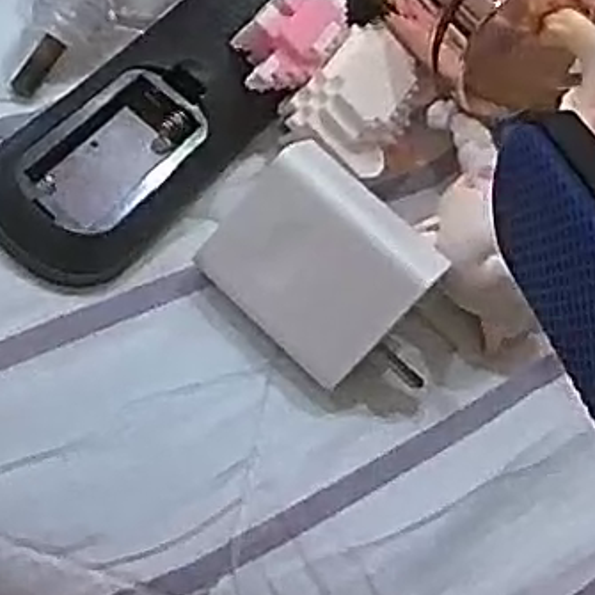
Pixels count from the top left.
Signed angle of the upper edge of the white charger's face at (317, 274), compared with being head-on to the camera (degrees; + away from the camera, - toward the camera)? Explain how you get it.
Normal (right, down, forward): x=-0.37, y=0.22, z=-0.90
Result: -13
